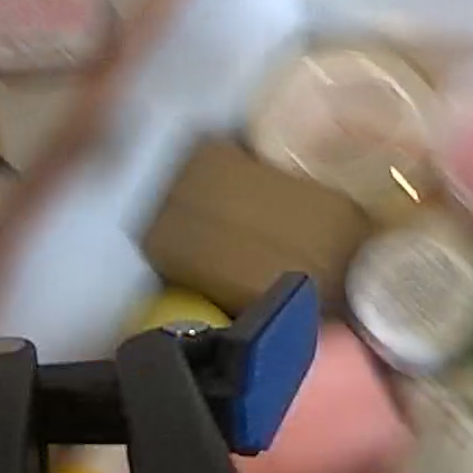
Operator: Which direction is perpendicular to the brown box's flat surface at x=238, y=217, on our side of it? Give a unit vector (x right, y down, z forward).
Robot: (-0.17, -0.42, -0.89)
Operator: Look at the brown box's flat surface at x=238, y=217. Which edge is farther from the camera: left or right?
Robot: the left edge
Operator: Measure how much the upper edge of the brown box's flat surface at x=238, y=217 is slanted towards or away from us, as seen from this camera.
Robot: 27° away from us
